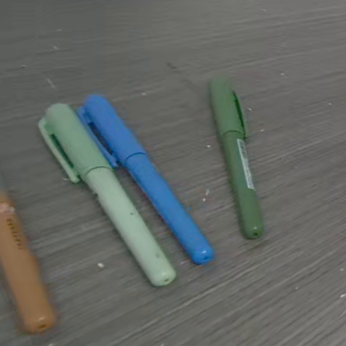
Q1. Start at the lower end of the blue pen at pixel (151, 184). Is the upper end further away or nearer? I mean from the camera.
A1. further away

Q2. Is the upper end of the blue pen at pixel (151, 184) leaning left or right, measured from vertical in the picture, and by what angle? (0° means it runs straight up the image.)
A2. left by 38 degrees

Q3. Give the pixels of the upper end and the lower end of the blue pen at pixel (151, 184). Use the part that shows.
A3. (83, 98) and (211, 260)

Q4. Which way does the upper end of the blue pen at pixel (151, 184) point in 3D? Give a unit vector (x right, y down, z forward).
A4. [-0.40, -0.60, 0.69]

